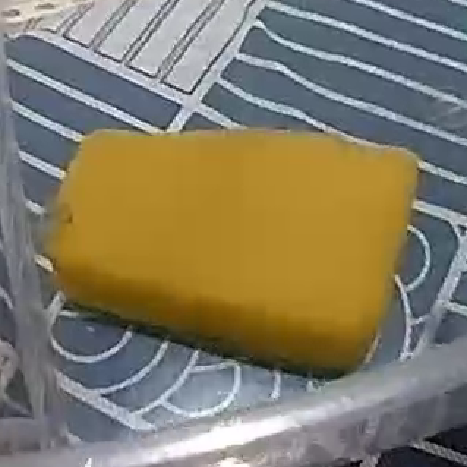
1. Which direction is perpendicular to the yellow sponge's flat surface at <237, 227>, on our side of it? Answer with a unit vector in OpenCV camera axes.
(0.02, -0.37, -0.93)
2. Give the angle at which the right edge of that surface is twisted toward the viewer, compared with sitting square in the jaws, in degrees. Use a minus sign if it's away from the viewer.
-1
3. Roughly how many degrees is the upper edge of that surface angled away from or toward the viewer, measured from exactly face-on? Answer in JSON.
{"direction": "away", "degrees": 22}
